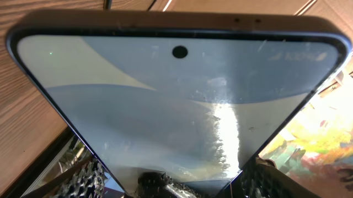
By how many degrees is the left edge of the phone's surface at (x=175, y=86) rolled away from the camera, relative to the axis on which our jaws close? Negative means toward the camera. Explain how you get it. Normal (right, down, forward): x=-0.01, y=0.65, z=-0.76
Line between the fingertips: x=1.00, y=0.01, z=0.00
Result: 0
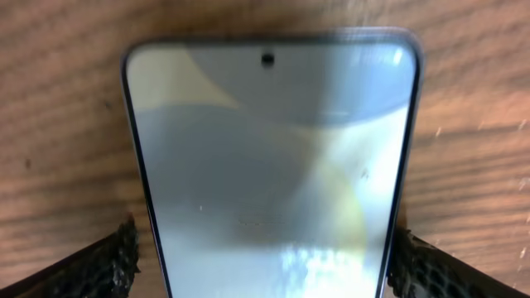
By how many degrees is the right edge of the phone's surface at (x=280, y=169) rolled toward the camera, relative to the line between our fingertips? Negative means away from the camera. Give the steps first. Normal (right, down, forward): x=-0.03, y=0.37, z=-0.93
Line between the fingertips: x=1.00, y=0.01, z=0.00
Result: 1
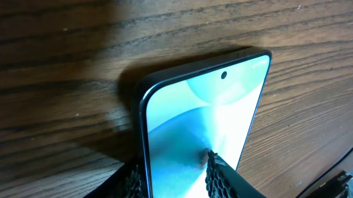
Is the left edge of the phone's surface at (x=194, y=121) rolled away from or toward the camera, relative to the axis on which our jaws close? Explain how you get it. Normal (right, down, forward): x=0.49, y=0.45, z=-0.74
Line between the fingertips: x=1.00, y=0.01, z=0.00
Result: Toward
